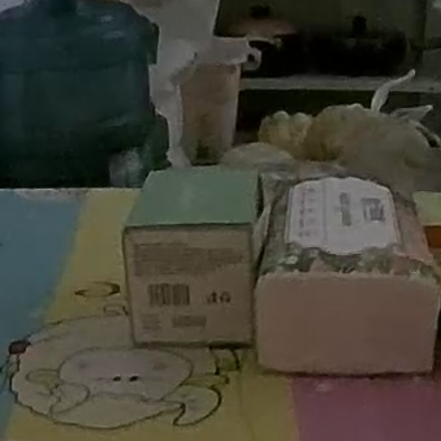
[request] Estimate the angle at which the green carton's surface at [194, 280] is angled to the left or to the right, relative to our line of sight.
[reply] Left by 6°
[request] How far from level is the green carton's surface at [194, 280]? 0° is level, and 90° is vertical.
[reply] 86°
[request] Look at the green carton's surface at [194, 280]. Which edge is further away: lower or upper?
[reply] Lower
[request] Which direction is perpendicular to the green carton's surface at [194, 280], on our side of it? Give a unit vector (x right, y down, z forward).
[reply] (-0.07, 0.30, -0.95)
